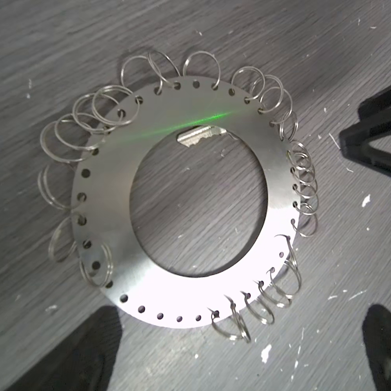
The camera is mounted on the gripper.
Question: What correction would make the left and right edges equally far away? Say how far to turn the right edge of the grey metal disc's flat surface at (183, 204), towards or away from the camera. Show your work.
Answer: Normal (right, down, forward): (0.27, 0.03, -0.96)
Result: turn it 13 deg towards the camera

